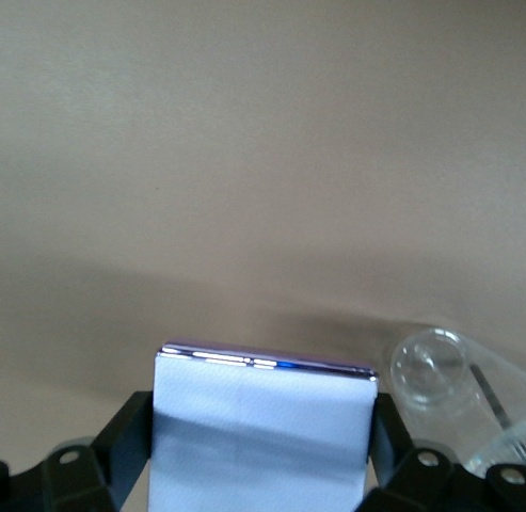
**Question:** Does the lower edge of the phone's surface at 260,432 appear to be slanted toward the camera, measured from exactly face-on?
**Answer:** no

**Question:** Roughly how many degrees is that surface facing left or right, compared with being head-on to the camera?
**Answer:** left by 6°

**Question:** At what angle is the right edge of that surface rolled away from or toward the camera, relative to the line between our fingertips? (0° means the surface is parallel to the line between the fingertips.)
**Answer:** toward the camera by 2°

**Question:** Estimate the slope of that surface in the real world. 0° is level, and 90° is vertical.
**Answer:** 6°

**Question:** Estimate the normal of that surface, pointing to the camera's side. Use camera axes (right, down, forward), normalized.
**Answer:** (-0.10, 0.09, -0.99)

